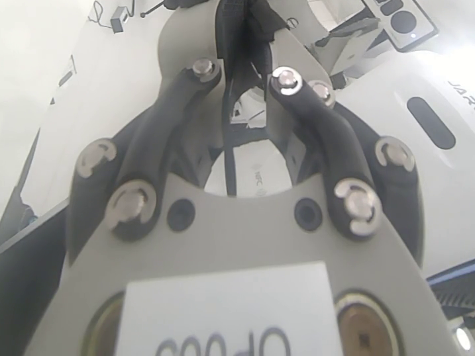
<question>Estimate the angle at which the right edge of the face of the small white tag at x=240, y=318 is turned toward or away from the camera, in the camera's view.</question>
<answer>3 deg toward</answer>
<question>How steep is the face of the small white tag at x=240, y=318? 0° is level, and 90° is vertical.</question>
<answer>88 deg</answer>
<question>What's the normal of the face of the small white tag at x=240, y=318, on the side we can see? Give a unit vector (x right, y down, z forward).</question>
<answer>(-0.05, -0.38, -0.92)</answer>
